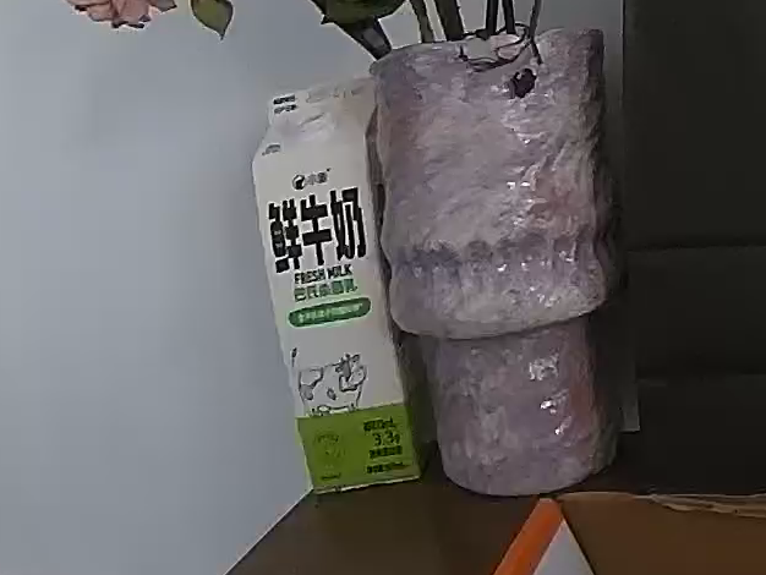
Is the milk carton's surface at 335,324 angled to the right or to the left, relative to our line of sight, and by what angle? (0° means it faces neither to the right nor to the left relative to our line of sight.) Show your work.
Normal (right, down, forward): [-0.23, 0.19, -0.95]
Result: 16 degrees left.
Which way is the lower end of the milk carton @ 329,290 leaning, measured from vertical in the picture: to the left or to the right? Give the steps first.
Ends: lower 377,487; upper 299,91
Result: Right.
